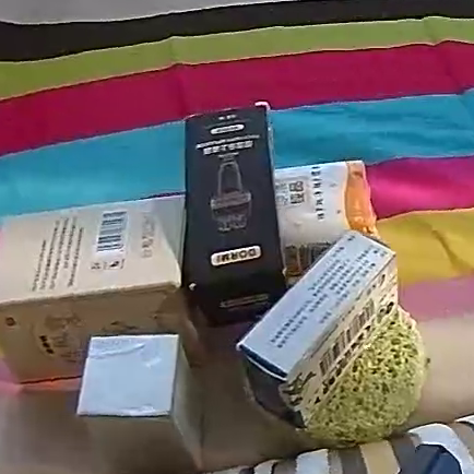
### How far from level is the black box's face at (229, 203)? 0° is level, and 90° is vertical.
14 degrees.

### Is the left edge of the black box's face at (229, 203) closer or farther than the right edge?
Farther.

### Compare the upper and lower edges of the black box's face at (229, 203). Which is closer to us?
Lower.

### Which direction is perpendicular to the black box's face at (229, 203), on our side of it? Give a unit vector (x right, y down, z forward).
x=-0.15, y=-0.51, z=-0.85

